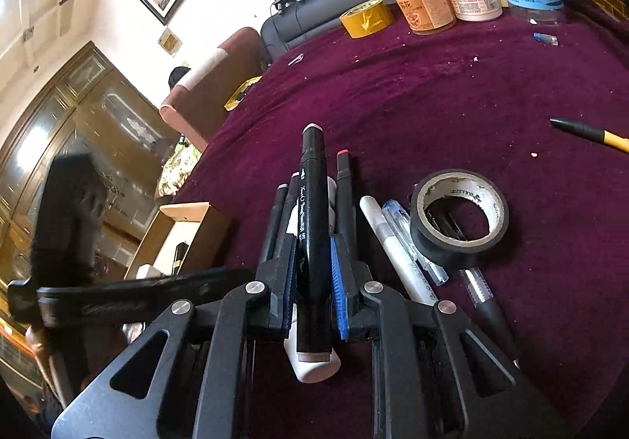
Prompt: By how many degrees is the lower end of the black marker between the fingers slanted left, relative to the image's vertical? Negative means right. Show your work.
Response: Ends: lower (314, 362); upper (312, 123)
Result: 0

